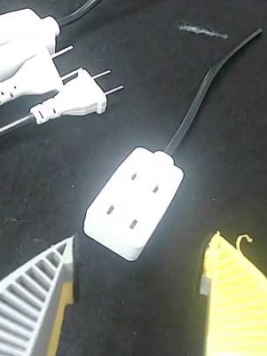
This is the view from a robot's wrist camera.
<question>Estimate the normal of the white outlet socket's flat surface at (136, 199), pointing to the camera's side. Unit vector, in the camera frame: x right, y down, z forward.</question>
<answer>x=0.16, y=-0.50, z=-0.85</answer>
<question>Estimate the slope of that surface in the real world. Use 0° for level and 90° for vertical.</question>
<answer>1 degree</answer>
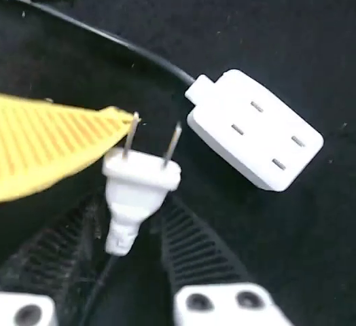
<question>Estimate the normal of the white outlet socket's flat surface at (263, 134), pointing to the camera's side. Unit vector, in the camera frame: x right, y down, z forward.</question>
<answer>x=0.13, y=0.01, z=-0.99</answer>
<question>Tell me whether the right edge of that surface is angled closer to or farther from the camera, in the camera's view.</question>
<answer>farther from the camera</answer>
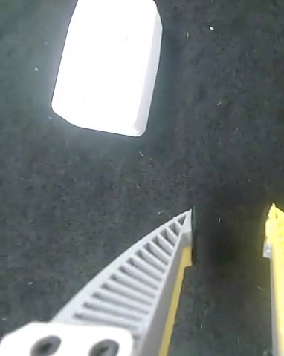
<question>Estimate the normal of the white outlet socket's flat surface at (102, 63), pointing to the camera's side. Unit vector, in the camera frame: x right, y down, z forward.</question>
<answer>x=-0.18, y=-0.07, z=-0.98</answer>
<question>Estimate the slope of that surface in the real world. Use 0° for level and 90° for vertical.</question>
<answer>2 degrees</answer>
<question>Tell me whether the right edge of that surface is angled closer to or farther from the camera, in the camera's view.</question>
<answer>closer to the camera</answer>
